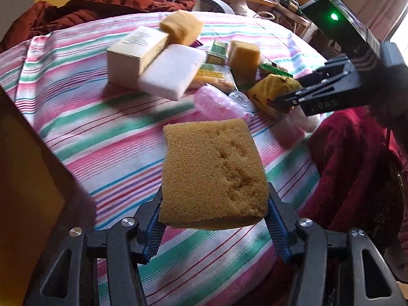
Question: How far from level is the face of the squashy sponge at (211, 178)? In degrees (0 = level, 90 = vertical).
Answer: 9°.

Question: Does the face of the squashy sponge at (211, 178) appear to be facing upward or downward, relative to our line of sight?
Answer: Up.

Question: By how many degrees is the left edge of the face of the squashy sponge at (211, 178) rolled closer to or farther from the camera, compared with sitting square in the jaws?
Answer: Closer by 8°.

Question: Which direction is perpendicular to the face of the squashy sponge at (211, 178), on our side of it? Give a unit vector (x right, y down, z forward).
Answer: x=0.09, y=-0.53, z=-0.84

